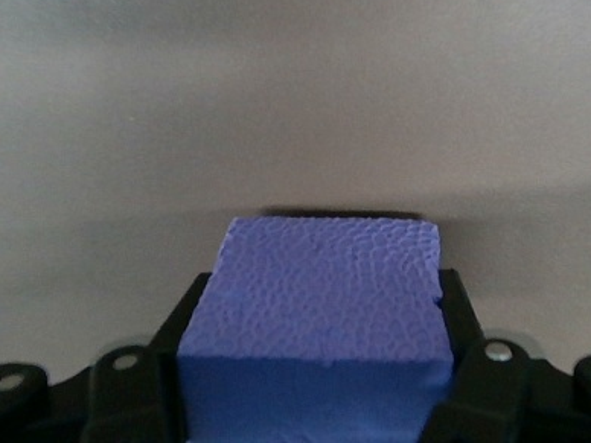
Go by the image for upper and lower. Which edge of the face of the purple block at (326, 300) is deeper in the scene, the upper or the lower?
The upper edge
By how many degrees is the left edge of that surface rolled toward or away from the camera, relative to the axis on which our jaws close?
0°
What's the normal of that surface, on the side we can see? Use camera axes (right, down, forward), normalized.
[-0.05, -0.87, -0.49]
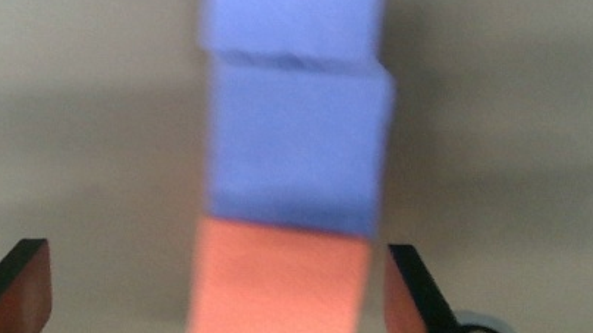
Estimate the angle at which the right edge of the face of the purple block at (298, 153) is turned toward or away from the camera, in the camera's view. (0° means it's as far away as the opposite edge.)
Toward the camera by 4°
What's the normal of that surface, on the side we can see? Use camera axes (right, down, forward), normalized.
[-0.06, 0.37, -0.93]
